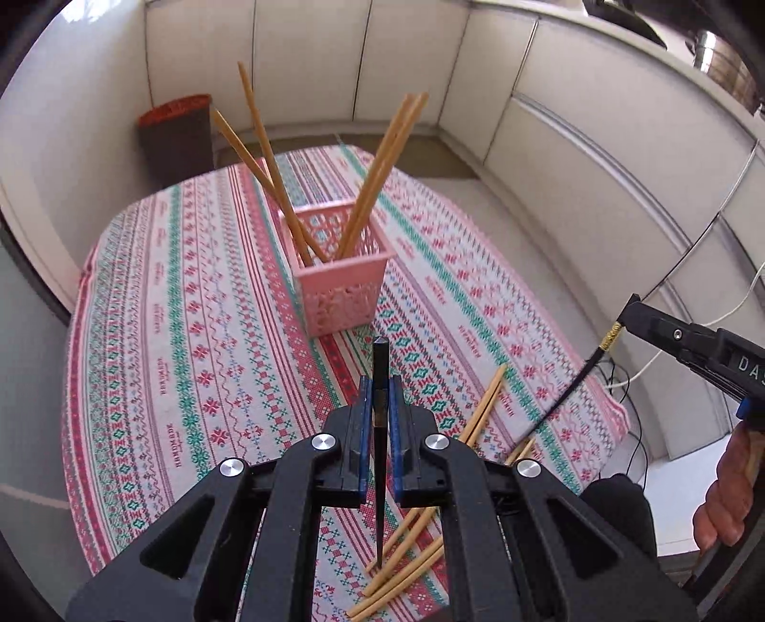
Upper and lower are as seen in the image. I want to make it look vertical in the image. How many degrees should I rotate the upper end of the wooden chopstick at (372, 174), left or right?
turn it 24 degrees left

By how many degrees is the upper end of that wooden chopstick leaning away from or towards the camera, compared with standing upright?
35 degrees away

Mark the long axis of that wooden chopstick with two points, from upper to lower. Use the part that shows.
(411, 93) and (336, 258)

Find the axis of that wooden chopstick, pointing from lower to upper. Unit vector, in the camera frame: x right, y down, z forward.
[0.40, -0.87, -0.31]

